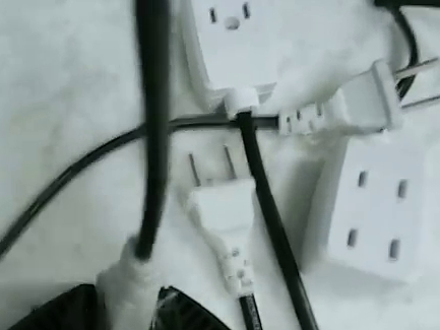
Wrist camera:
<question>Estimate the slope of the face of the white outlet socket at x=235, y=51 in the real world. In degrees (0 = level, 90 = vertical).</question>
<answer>5 degrees</answer>
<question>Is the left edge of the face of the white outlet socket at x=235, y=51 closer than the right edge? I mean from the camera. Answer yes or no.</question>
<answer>yes</answer>
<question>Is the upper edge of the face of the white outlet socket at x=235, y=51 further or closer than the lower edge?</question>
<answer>further</answer>
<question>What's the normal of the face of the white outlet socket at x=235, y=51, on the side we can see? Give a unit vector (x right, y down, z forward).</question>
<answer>x=0.23, y=-0.35, z=-0.91</answer>
